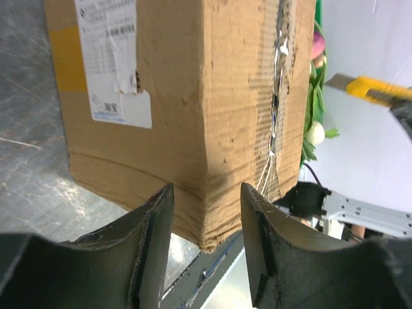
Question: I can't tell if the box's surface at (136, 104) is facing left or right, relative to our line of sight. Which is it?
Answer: Left

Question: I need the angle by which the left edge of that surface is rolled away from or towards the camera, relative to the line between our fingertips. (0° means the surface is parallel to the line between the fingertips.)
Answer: 39 deg away

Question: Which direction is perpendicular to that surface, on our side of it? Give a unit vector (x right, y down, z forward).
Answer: (-0.63, 0.21, -0.75)

